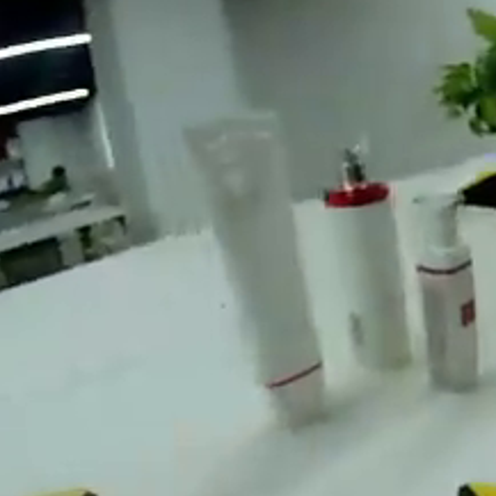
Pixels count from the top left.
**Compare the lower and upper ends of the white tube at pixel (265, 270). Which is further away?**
The lower end.

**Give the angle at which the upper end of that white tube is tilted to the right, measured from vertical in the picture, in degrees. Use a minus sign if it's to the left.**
-14

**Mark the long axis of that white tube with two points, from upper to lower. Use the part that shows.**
(227, 118) and (304, 422)

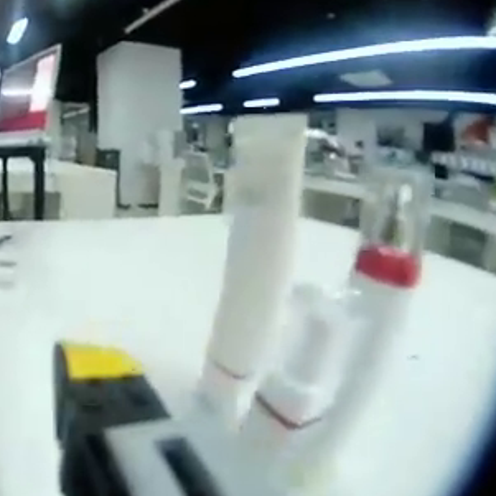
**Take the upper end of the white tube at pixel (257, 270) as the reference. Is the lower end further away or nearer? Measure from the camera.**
Further away.

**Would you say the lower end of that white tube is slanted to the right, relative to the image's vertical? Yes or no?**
No.

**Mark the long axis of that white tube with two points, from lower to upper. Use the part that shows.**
(215, 420) and (265, 114)

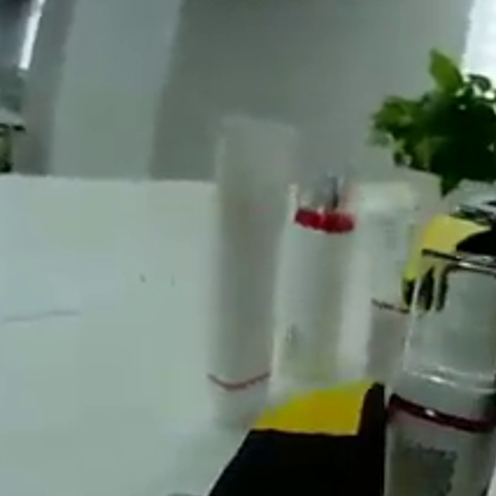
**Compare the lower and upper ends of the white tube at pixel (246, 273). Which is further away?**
The lower end.

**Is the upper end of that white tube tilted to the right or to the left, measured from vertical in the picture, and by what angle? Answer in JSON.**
{"direction": "right", "degrees": 6}

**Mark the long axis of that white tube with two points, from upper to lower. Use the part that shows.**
(267, 120) and (237, 425)

